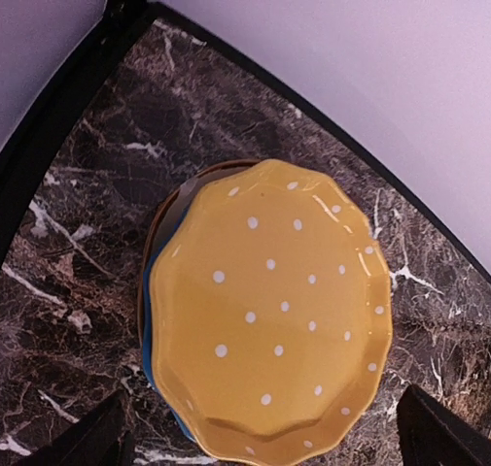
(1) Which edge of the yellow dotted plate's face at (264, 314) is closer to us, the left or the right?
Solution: The left edge
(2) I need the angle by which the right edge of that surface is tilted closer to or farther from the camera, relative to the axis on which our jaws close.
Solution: 36 deg farther from the camera
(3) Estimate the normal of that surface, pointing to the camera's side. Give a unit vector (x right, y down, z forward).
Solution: [0.54, -0.14, -0.83]
